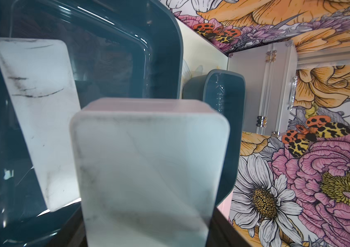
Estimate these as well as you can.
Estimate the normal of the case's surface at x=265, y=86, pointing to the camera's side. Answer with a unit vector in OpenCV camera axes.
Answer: x=-0.64, y=0.00, z=-0.77
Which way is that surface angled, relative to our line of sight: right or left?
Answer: Left.
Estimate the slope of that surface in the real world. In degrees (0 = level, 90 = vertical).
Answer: 88°.
